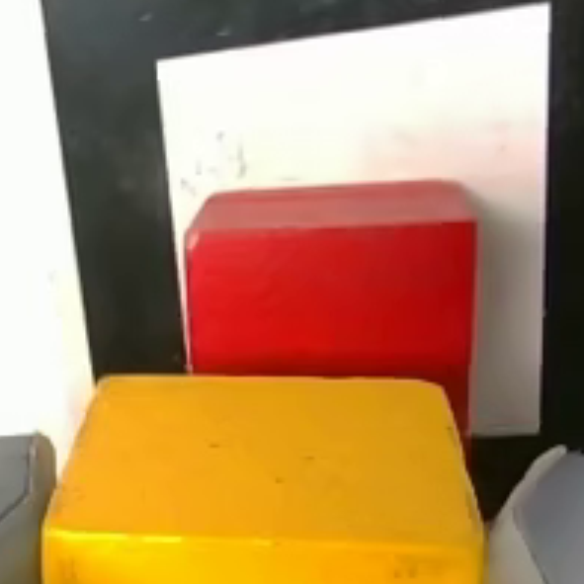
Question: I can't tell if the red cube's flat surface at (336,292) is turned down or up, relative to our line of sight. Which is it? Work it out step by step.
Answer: Normal (right, down, forward): (-0.02, 0.18, -0.98)
Result: Down

